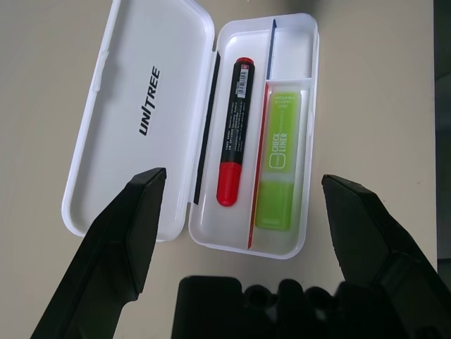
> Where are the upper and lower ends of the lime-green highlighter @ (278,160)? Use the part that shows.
(285,91) and (270,228)
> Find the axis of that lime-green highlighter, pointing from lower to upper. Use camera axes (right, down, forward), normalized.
[0.14, -0.97, 0.19]
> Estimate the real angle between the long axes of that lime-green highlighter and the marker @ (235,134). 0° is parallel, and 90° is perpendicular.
1°
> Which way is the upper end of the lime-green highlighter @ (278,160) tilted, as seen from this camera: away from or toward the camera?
away from the camera
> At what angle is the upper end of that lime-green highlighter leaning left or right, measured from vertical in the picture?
right by 6°
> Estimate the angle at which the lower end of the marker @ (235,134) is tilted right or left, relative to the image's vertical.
left by 8°
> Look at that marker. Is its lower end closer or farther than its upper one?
closer
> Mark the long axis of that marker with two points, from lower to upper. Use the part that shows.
(225,206) and (245,57)
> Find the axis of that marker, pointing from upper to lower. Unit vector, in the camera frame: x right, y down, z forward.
[-0.14, 0.97, -0.18]
